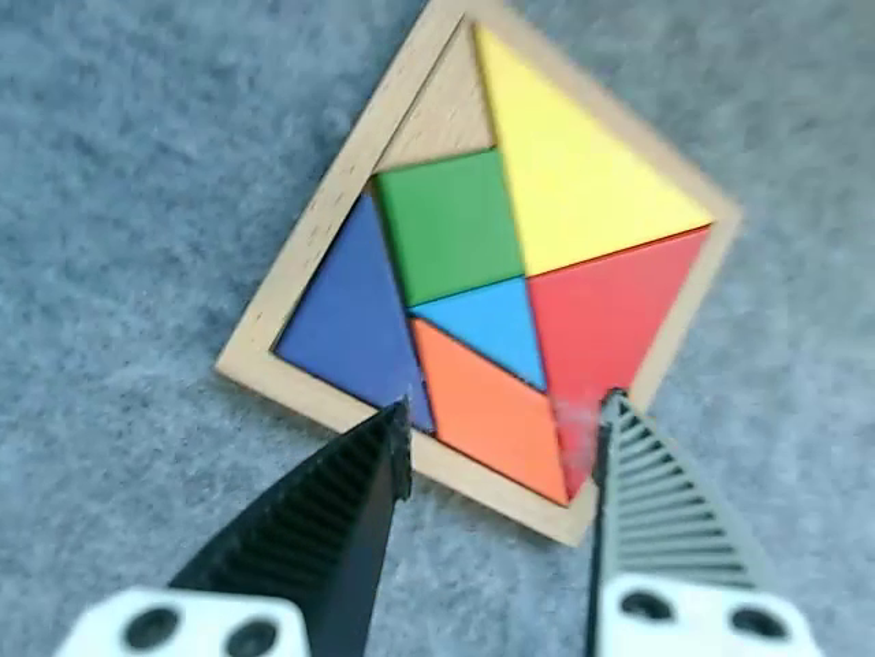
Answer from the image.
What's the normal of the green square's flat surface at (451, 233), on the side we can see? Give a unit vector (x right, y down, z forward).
(0.34, 0.07, -0.94)
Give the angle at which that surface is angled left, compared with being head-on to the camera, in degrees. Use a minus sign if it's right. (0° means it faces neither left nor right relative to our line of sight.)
-21
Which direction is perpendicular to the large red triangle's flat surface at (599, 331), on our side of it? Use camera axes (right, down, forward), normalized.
(0.36, 0.07, -0.93)
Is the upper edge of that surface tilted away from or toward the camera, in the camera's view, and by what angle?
toward the camera by 5 degrees
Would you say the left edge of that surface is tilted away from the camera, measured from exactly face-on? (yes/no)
no
